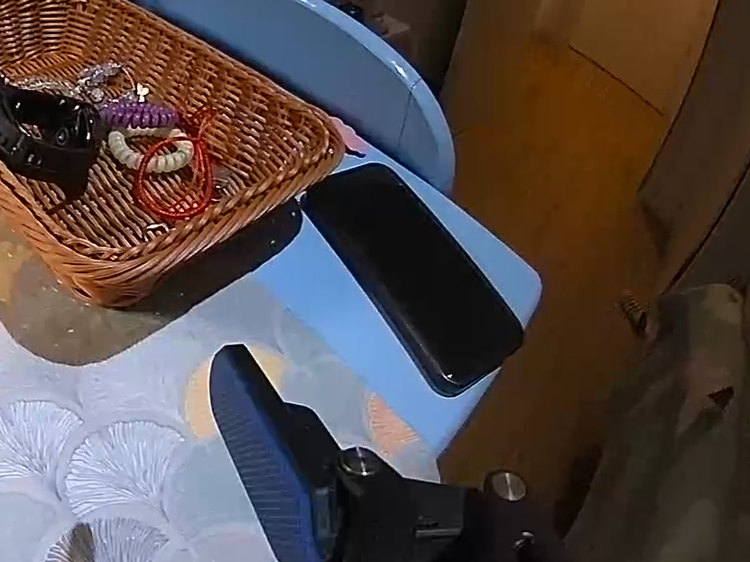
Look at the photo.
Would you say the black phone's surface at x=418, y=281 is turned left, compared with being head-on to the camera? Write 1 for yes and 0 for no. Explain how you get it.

Normal (right, down, forward): (0.33, -0.60, -0.73)
Result: 0

